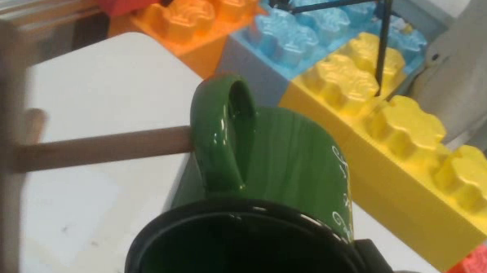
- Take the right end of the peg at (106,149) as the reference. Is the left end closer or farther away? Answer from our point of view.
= Farther away.
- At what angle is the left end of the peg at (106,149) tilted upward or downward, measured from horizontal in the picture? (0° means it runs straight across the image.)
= 8 deg downward.
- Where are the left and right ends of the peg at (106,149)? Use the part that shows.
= (12,162) and (191,137)
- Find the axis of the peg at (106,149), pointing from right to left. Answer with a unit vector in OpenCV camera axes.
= x=-0.96, y=0.14, z=0.24
